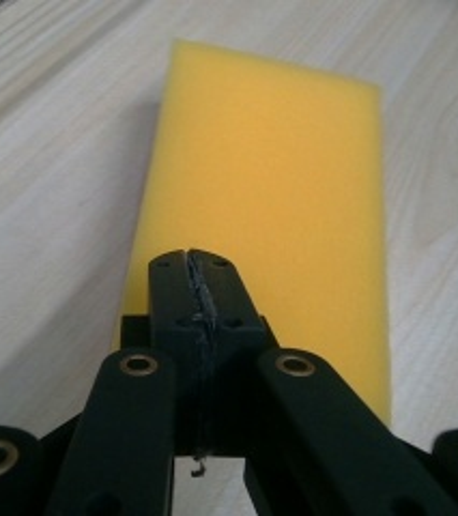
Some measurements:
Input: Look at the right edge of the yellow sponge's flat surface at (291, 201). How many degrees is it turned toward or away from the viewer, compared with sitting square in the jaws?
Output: 7 degrees away
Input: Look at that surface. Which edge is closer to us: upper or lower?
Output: lower
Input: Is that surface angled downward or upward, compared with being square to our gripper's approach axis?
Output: up
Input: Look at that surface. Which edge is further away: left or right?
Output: right
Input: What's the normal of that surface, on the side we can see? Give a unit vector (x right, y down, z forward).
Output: [0.28, -0.35, -0.89]
